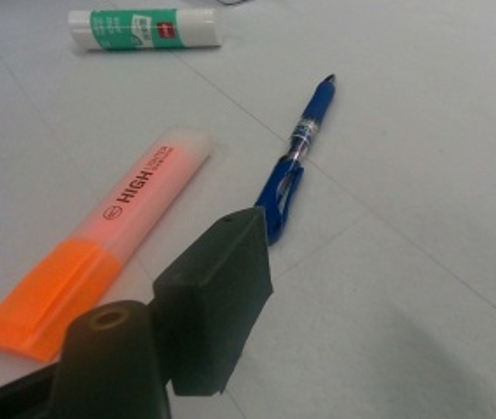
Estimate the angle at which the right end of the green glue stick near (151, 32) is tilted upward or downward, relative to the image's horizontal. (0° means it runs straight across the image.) 0 degrees
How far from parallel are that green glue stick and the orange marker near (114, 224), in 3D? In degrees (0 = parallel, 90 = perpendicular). 72 degrees
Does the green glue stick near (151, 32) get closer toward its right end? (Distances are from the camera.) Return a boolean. true
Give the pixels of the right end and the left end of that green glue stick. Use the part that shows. (220, 31) and (70, 32)
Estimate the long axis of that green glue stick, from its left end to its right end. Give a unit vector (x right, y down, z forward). [0.98, -0.06, -0.18]
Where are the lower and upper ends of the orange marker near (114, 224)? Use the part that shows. (8, 350) and (195, 126)
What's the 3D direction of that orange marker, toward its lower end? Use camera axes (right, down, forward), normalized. [-0.37, 0.73, -0.58]
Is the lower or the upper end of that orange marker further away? the upper end
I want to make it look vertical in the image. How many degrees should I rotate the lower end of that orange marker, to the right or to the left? turn it 40 degrees to the right
